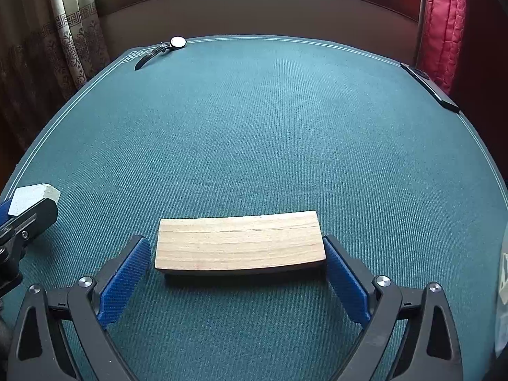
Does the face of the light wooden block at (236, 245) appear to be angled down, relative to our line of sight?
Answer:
no
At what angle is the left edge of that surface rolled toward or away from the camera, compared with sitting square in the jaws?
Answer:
away by 3 deg
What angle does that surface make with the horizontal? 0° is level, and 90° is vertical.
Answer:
2 deg
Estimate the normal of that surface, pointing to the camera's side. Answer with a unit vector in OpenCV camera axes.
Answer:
(0.02, -0.57, -0.82)
